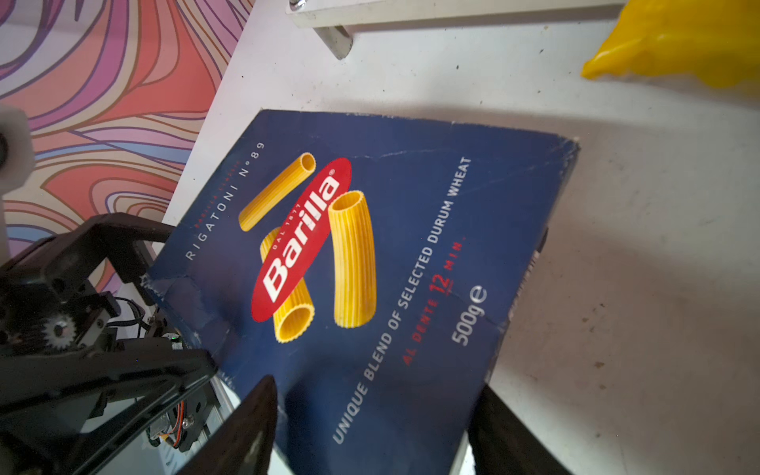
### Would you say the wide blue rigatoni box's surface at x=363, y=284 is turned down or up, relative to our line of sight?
Up.

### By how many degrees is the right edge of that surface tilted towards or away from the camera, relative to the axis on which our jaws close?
26 degrees towards the camera.

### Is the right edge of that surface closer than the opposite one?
Yes.

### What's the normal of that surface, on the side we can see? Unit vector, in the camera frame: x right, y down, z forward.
(-0.39, -0.42, -0.82)

